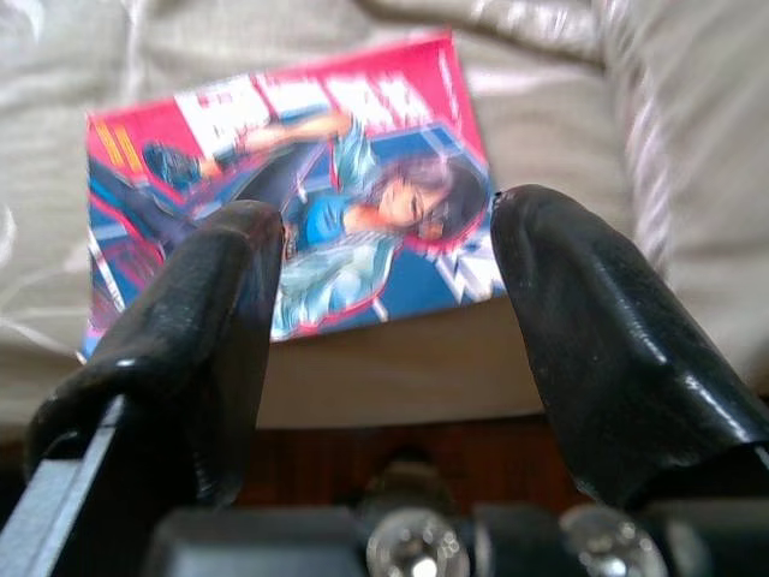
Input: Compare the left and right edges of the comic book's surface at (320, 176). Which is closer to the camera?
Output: The right edge.
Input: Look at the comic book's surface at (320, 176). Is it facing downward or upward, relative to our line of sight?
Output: Up.
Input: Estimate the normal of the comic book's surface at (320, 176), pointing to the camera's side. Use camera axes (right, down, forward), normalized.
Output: x=-0.13, y=-0.22, z=-0.97
